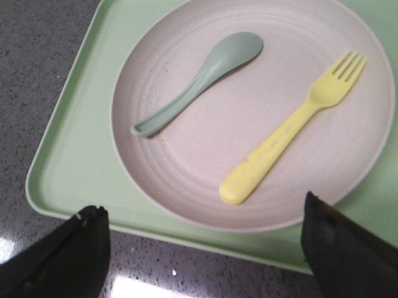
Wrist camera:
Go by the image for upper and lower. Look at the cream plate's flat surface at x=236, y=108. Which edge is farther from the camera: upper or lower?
the upper edge
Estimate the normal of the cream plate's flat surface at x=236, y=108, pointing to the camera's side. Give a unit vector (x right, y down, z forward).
(-0.21, -0.33, -0.92)
